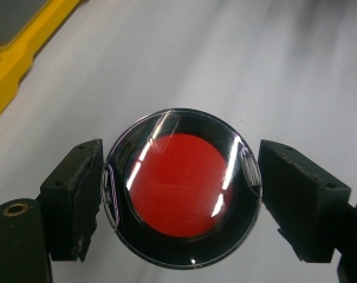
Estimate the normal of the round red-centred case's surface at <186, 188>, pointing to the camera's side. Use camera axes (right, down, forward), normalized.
x=0.09, y=-0.30, z=-0.95
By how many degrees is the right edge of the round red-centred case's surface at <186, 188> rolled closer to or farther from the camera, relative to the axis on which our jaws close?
farther from the camera by 1 degree
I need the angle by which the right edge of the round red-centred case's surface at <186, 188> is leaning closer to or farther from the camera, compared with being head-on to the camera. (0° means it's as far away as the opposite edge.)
farther from the camera by 7 degrees
